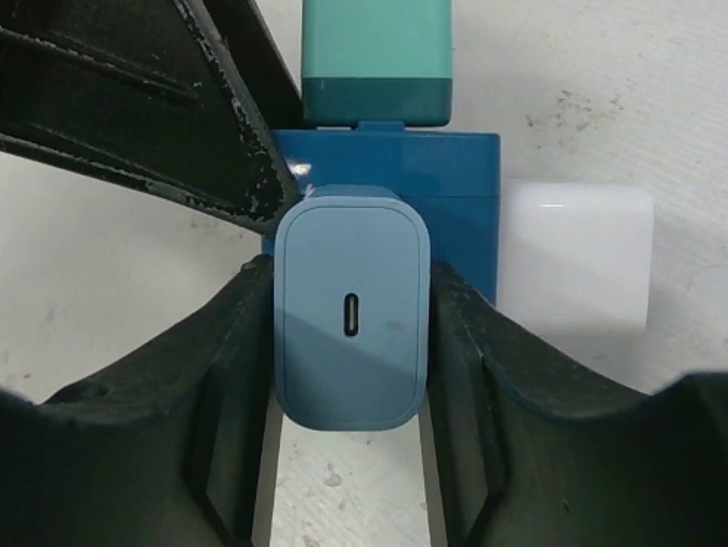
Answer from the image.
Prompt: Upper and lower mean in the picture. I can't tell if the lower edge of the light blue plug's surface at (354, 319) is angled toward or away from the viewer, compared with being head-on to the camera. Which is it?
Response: Away.

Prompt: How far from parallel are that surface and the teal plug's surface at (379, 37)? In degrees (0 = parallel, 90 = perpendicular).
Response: 9°.

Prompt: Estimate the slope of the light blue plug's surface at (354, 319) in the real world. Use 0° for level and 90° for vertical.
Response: 38°.

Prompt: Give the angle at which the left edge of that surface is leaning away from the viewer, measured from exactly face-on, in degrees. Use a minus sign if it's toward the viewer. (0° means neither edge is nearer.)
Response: -1

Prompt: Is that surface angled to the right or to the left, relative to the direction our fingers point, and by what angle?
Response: 2° right.

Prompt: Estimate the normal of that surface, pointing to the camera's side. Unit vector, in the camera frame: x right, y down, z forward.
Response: x=0.04, y=0.21, z=-0.98

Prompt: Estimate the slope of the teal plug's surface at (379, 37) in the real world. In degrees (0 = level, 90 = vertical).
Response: 29°.

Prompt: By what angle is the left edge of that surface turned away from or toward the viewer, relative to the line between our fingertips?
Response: 3° away.

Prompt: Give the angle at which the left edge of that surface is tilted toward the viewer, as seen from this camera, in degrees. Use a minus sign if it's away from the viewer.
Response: -1

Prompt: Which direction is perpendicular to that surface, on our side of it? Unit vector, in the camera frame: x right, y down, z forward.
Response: x=-0.04, y=0.08, z=-1.00

